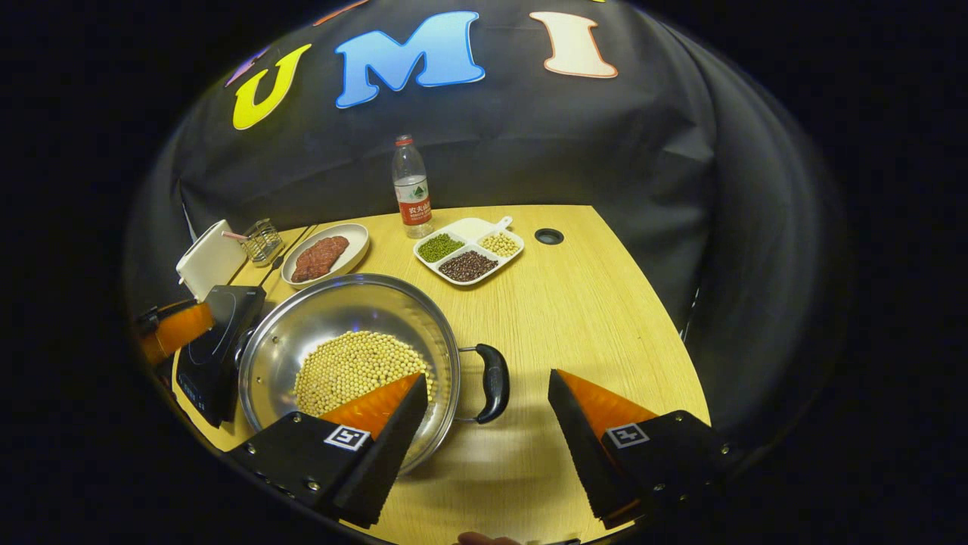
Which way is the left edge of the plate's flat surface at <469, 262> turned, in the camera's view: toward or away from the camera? away from the camera
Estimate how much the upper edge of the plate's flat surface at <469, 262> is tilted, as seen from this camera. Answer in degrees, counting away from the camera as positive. 49
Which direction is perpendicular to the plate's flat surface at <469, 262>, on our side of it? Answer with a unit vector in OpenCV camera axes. [-0.11, -0.72, -0.69]
